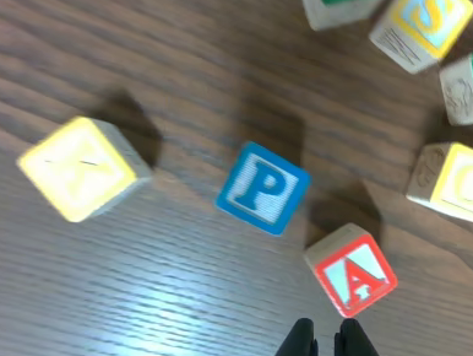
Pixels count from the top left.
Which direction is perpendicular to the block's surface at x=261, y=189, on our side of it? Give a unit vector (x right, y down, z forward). [-0.01, 0.03, -1.00]
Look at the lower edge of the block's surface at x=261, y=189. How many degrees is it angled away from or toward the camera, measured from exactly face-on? 4 degrees away from the camera
